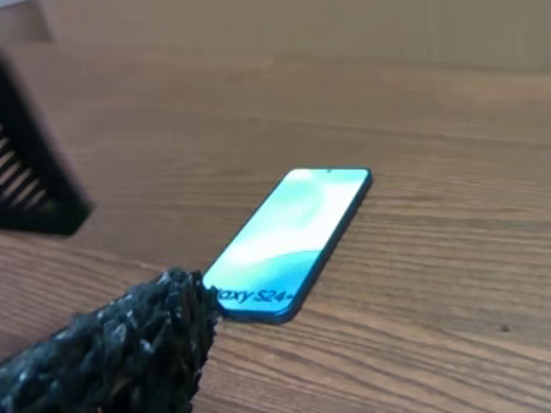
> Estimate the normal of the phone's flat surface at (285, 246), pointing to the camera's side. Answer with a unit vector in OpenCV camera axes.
(-0.26, -0.81, -0.52)
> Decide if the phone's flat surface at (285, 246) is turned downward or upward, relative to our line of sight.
up
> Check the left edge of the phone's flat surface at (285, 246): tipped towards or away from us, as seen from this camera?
away
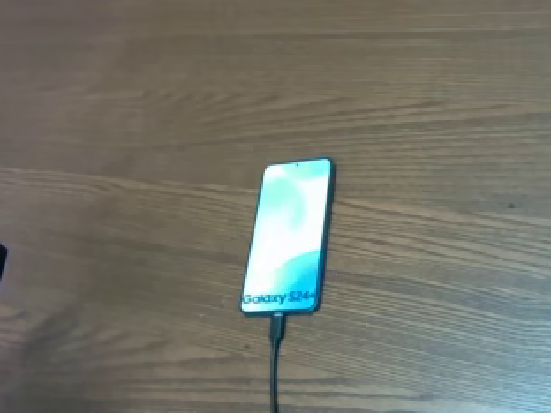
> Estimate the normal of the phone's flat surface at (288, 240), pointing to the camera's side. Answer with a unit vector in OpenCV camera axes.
(-0.46, -0.47, -0.75)
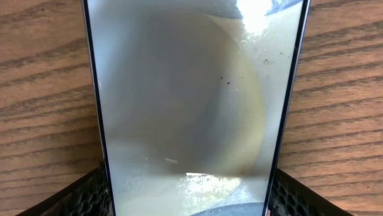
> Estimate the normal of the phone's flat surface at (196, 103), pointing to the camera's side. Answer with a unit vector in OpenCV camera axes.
(-0.01, 0.32, -0.95)
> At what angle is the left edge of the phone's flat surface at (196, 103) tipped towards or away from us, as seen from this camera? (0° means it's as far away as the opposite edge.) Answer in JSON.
{"direction": "towards", "degrees": 1}
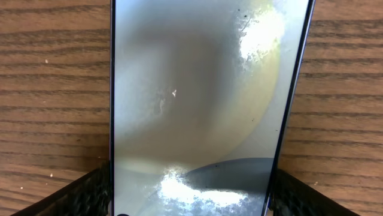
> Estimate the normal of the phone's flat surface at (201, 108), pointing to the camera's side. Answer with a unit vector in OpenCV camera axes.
(-0.05, 0.23, -0.97)
